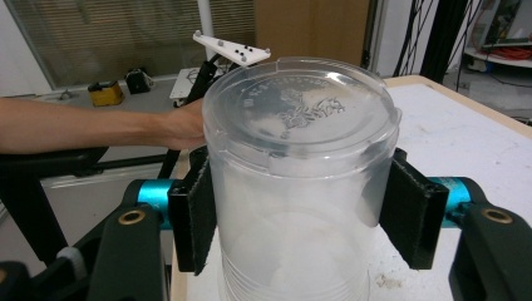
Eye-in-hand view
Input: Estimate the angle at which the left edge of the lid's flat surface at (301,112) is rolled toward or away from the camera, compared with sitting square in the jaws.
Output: Away by 2°.
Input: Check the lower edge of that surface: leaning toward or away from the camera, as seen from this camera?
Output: Toward.
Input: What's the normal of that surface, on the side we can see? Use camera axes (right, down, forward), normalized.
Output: (-0.03, -0.73, -0.68)
